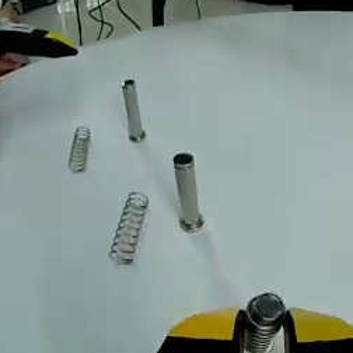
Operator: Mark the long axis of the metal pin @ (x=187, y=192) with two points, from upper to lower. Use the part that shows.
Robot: (x=182, y=153) and (x=192, y=231)
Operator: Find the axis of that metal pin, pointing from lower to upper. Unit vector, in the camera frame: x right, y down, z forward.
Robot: x=-0.12, y=-0.80, z=-0.58
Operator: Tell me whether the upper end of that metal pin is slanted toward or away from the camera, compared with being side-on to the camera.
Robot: toward the camera
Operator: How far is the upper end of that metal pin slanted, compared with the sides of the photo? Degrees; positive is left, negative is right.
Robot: 7
